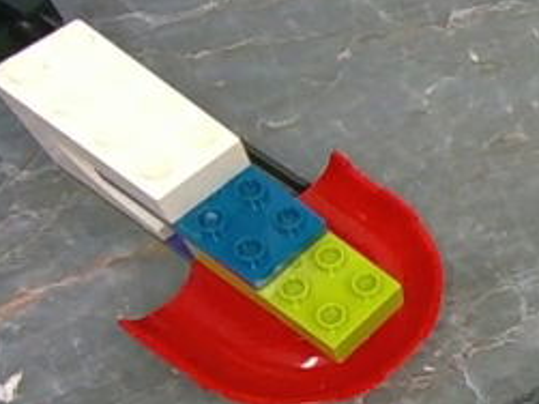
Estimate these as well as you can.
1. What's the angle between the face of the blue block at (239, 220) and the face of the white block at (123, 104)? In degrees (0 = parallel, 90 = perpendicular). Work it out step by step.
Normal (right, down, forward): (-0.12, -0.32, -0.94)
Other normal: (-0.19, -0.37, -0.91)
Result: 5°
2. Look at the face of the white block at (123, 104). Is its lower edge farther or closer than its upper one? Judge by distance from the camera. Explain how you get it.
Normal (right, down, forward): (-0.19, -0.37, -0.91)
Result: Closer
